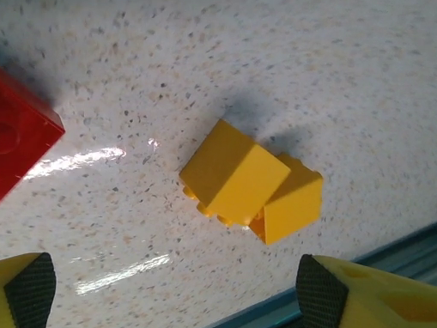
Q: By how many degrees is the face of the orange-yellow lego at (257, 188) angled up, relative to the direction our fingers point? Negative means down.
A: -1
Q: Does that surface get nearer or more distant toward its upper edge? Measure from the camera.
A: Nearer
